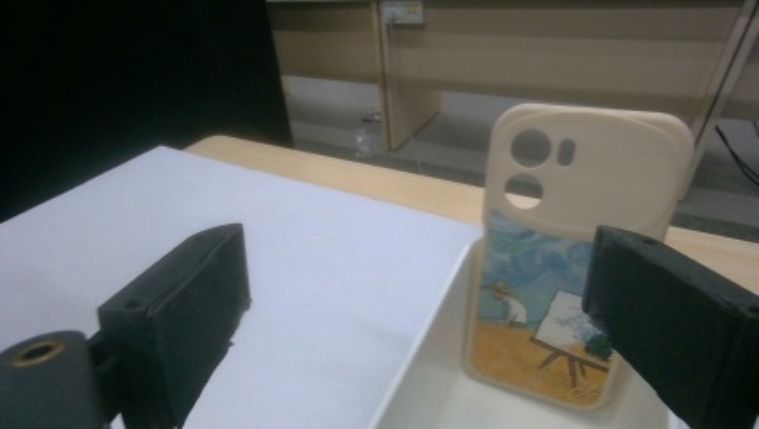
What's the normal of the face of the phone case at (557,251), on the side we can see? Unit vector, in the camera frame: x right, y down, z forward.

x=-0.46, y=0.36, z=-0.81

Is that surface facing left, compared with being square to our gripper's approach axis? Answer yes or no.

Yes

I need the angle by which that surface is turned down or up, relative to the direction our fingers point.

6 deg down

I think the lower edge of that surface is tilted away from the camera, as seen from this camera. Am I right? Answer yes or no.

Yes

